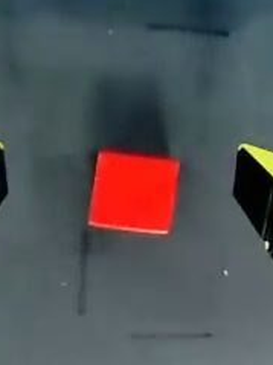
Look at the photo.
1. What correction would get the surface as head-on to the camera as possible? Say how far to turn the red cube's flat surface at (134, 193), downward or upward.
turn it upward by 10 degrees
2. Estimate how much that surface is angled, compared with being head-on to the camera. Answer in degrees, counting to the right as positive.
1
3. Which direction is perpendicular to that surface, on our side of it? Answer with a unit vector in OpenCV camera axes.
x=0.02, y=0.13, z=-0.99
